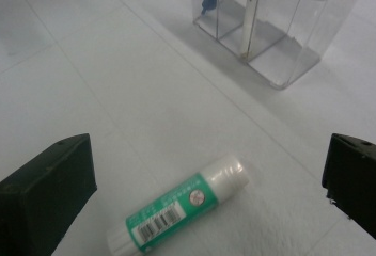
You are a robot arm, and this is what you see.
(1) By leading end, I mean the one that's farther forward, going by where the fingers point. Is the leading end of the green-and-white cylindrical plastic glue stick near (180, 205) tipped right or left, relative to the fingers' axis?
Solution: right
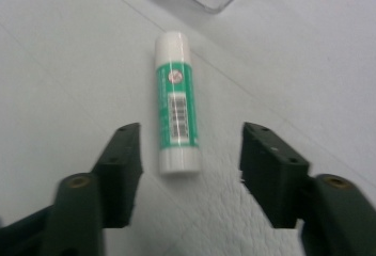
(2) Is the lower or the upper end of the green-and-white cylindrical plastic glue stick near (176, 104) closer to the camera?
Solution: the lower end
